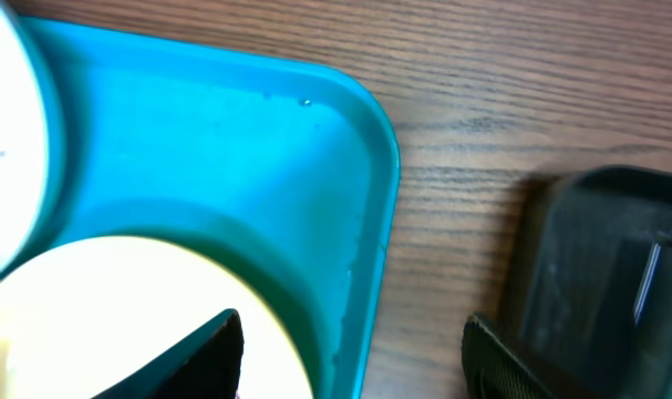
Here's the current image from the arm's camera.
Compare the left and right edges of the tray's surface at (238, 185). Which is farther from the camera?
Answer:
the left edge
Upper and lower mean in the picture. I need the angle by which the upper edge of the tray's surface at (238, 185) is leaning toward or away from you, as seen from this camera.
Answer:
3° toward me
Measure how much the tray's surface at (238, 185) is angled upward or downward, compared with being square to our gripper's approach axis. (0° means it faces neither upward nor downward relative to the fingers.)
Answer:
20° upward
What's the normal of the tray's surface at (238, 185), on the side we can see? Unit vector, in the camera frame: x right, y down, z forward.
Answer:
[-0.11, 0.08, -0.99]
